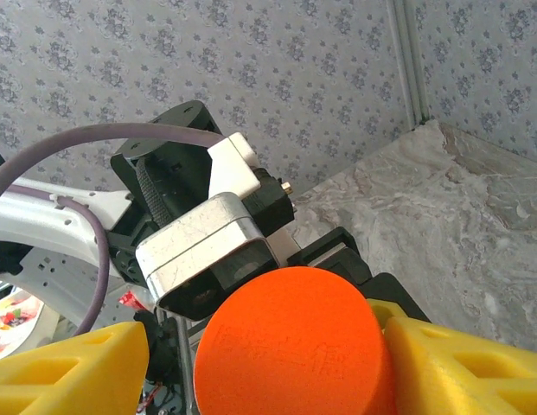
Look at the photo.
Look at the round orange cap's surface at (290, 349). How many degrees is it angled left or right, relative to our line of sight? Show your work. Normal (right, down, forward): x=-0.27, y=-0.64, z=-0.71
Result: 14 degrees left
